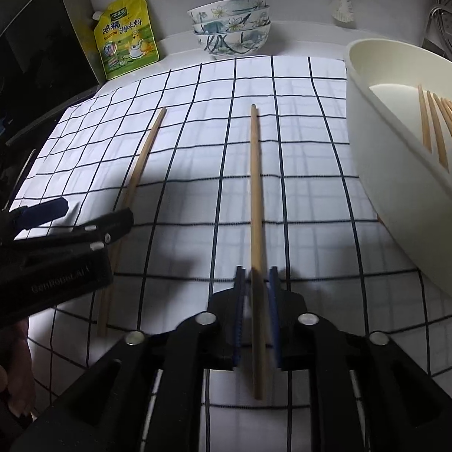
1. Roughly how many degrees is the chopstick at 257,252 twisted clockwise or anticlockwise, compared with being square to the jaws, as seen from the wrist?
anticlockwise by 1 deg
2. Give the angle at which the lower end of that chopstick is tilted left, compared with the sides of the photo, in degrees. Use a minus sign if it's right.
-1
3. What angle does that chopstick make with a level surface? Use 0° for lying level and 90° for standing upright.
0 deg
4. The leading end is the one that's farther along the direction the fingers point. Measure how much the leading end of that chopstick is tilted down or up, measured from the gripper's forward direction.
up by 48 deg
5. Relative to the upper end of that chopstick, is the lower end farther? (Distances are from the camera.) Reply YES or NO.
NO
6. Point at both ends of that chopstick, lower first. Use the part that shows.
259,399 and 254,104
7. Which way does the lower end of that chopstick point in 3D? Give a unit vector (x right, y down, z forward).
[-0.05, 0.89, -0.45]
